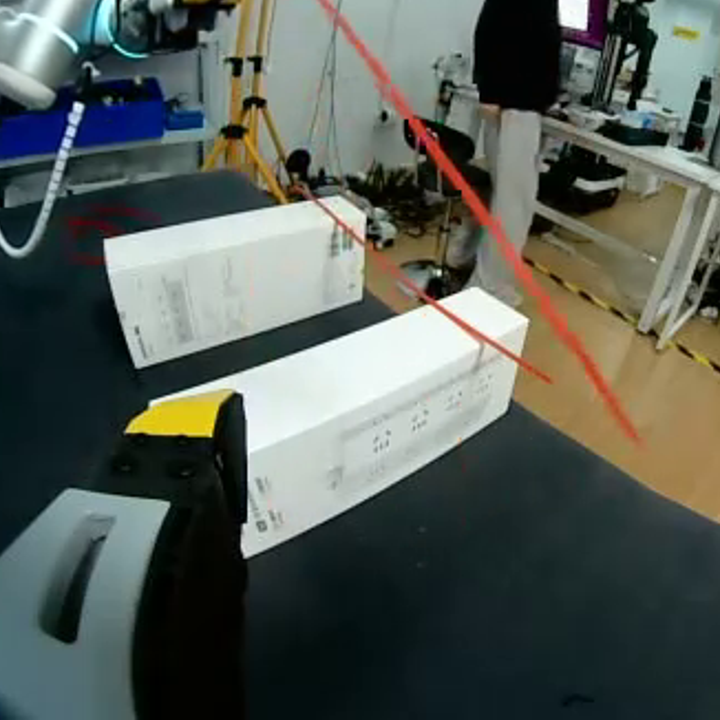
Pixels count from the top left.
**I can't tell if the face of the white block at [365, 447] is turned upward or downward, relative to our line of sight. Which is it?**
Downward

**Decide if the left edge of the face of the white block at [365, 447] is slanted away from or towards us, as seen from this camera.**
Towards us

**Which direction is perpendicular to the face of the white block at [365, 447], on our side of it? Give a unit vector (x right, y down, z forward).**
[0.55, 0.55, -0.63]

